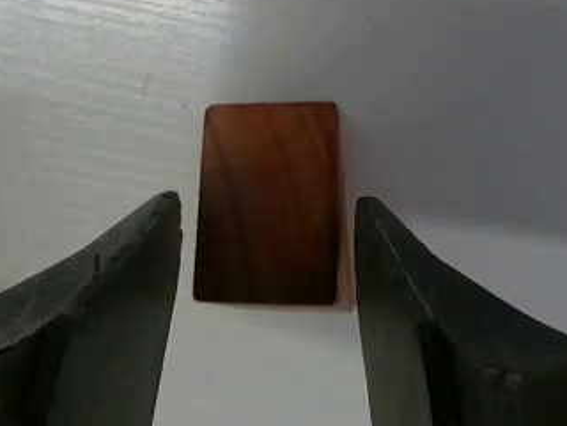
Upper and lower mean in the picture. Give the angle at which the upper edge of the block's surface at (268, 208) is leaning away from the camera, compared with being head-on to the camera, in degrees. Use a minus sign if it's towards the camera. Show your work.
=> Normal (right, down, forward): (-0.12, -0.03, -0.99)
Result: 2
